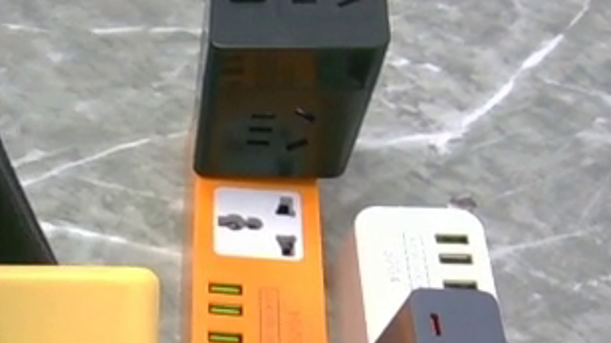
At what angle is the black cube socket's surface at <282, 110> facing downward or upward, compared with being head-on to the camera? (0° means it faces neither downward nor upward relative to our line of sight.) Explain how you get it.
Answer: Normal (right, down, forward): x=0.08, y=0.71, z=-0.70
Result: down by 42 deg
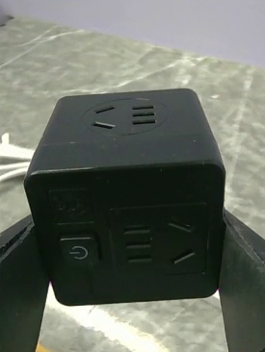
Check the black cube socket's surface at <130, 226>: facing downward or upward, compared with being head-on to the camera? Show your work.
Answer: Normal (right, down, forward): x=-0.01, y=0.50, z=-0.87
Result: down
